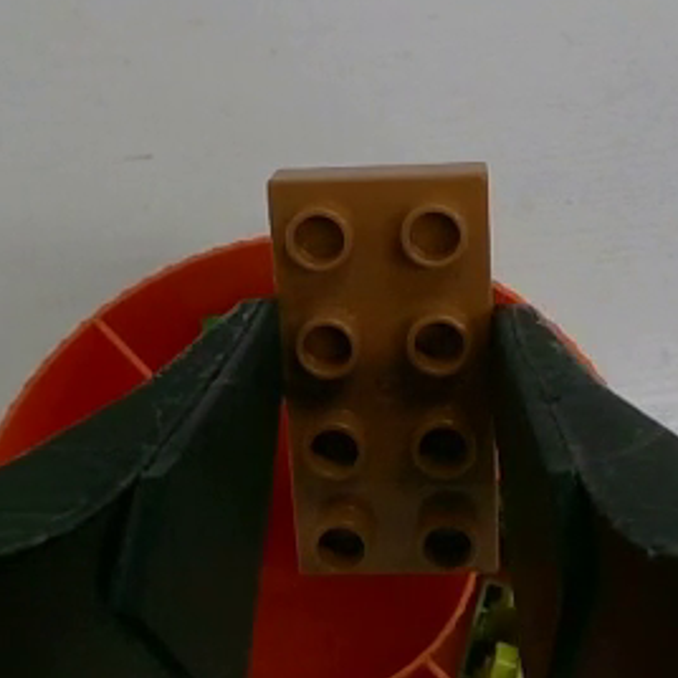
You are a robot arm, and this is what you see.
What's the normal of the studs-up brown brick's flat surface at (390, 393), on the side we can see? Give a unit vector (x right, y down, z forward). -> (-0.11, 0.31, -0.94)
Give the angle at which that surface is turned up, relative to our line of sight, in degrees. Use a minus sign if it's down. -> -21
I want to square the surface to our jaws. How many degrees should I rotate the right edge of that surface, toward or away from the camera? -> turn it away from the camera by 2°
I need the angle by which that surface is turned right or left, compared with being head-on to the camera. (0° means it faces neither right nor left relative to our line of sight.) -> left by 4°
